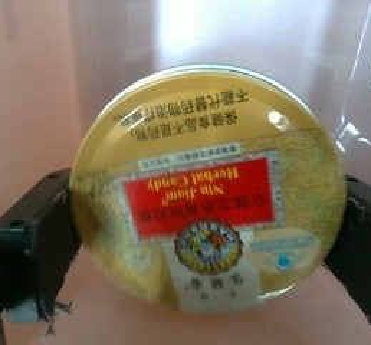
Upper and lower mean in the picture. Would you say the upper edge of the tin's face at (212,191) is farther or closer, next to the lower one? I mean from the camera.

Closer

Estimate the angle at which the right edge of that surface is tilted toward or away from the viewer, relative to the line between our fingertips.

Toward by 6 degrees

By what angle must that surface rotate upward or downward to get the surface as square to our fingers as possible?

Turn it up by 1 degree

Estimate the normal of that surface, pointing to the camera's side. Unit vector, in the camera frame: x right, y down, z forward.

[-0.03, 0.32, -0.95]

